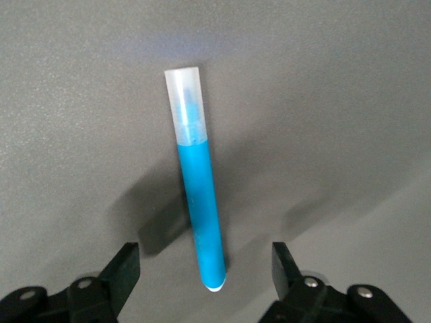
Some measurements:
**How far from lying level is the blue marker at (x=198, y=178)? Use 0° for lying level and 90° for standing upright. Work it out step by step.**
Ends: lower (x=215, y=291); upper (x=182, y=68)
Axis, upper to lower (right, down, forward): [0.11, 0.93, 0.36]
Up: [0.14, 0.36, -0.92]
Result: 1 degree

